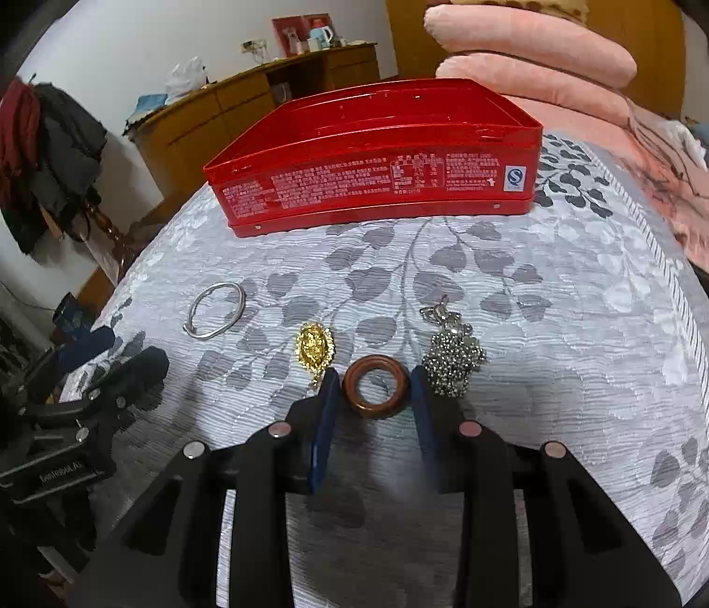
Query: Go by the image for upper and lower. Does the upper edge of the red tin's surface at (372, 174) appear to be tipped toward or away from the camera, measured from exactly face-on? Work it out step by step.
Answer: Normal (right, down, forward): x=-0.10, y=0.78, z=-0.61
Result: toward
